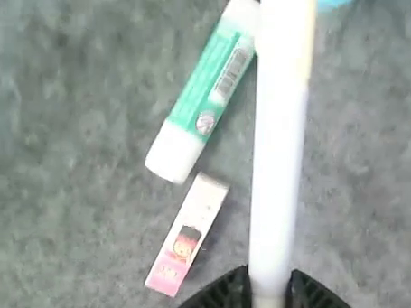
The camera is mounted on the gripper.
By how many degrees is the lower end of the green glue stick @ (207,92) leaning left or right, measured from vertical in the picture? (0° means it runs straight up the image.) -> 28 deg left
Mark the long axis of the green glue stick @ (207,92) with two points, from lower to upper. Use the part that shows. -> (162,177) and (255,0)
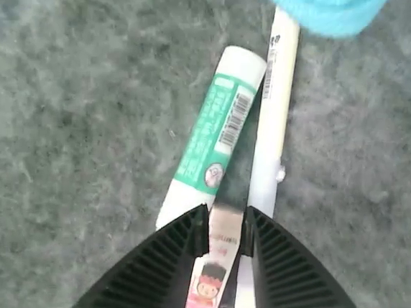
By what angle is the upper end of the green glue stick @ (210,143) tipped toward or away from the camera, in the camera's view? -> 4 deg away from the camera
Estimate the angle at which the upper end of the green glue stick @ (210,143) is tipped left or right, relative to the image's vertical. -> 23 deg right
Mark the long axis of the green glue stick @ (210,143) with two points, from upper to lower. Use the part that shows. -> (249,51) and (171,234)
